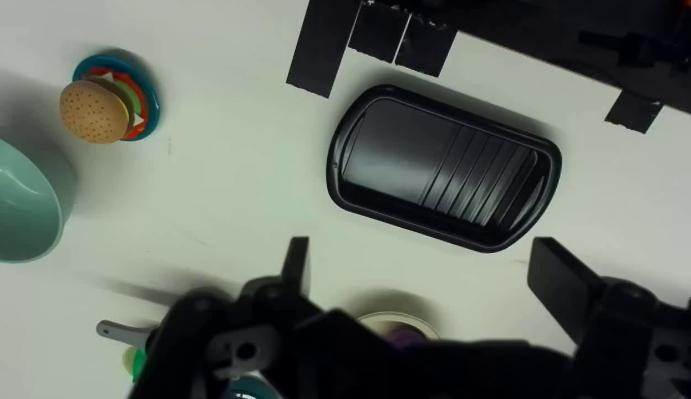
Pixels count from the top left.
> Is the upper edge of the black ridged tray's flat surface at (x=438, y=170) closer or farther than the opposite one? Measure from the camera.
closer
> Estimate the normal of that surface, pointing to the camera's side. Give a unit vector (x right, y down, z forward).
[-0.07, 0.46, -0.88]
